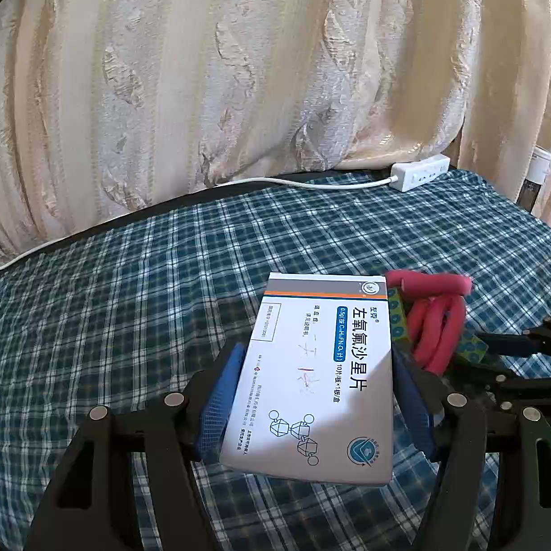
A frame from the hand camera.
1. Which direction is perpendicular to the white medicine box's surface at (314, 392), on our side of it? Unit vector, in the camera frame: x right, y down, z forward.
(-0.16, -0.71, -0.68)
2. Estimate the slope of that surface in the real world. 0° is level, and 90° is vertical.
5°
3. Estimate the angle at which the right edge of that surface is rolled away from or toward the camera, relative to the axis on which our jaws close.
4° toward
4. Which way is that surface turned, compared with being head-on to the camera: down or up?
up
